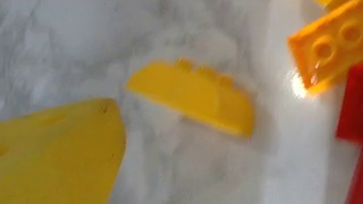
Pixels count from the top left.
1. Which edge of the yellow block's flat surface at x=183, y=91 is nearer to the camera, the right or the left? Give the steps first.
Normal (right, down, forward): x=-0.60, y=-0.24, z=-0.76
Result: right
